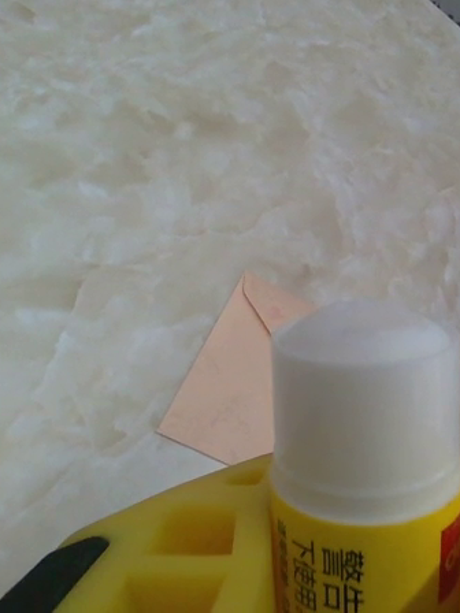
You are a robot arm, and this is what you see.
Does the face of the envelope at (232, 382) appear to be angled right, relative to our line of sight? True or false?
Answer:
true
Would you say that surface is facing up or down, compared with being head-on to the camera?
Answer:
up
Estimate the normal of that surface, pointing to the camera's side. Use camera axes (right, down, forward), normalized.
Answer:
x=0.19, y=-0.41, z=-0.89
